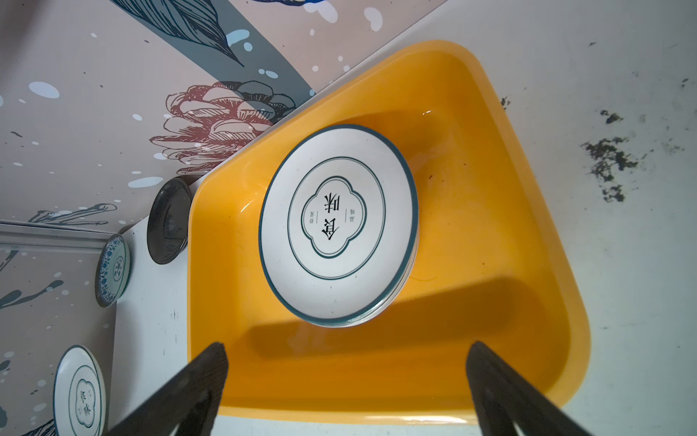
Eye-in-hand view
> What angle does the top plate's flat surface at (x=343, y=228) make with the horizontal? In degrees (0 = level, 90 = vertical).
3°
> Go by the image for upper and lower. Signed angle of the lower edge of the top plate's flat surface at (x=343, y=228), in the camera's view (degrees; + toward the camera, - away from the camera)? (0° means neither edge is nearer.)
11
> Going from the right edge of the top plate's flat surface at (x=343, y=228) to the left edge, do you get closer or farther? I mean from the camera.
Farther
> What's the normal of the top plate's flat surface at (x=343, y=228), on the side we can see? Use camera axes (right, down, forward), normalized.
x=-0.52, y=-0.19, z=-0.83
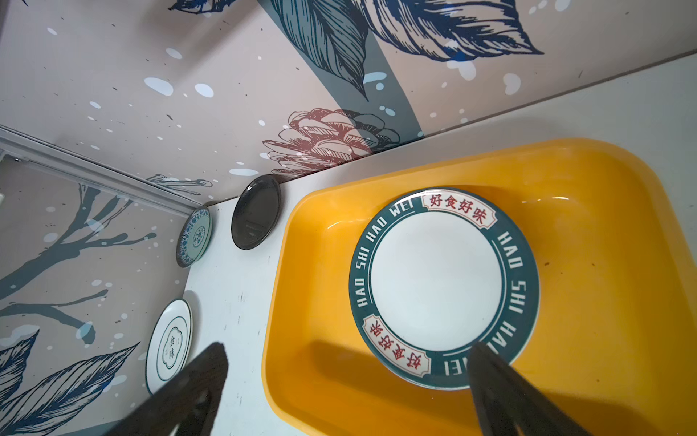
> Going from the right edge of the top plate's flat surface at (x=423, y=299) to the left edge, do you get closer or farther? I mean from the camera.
Farther
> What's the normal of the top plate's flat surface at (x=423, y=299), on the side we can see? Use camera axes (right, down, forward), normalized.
x=-0.49, y=-0.38, z=-0.79
